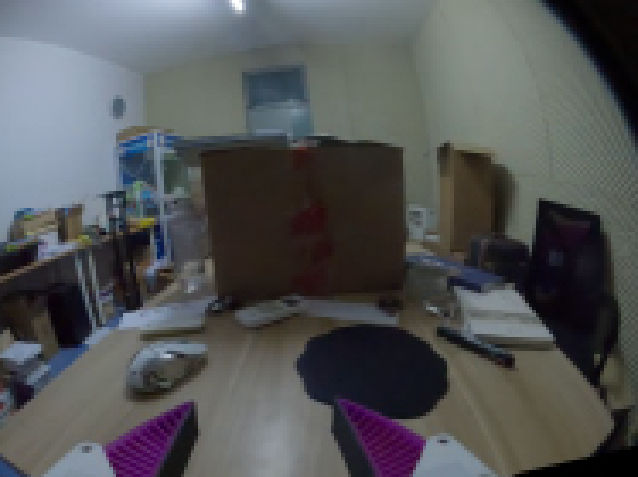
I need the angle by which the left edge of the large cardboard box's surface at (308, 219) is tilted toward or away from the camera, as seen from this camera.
8 degrees toward.
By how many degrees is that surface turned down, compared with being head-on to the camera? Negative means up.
6
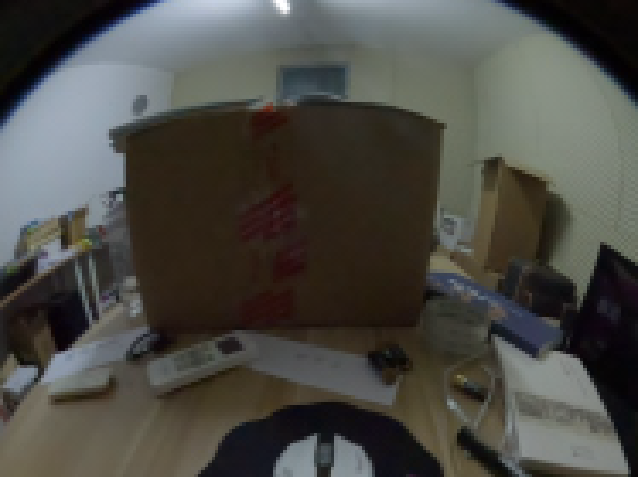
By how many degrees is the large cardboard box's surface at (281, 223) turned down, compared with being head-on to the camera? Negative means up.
8
